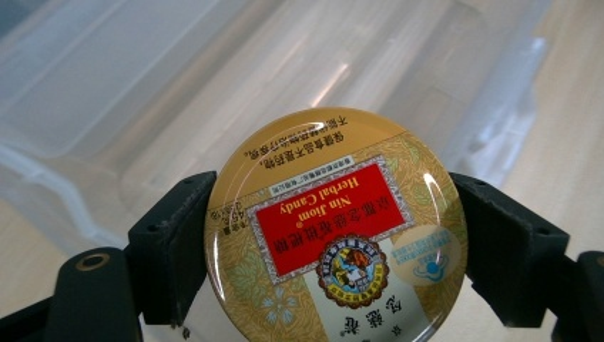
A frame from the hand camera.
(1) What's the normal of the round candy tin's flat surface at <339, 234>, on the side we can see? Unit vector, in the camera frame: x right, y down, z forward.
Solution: (0.01, -0.20, -0.98)
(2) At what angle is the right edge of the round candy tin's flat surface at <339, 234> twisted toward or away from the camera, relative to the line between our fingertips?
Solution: 1 degree away from the camera.
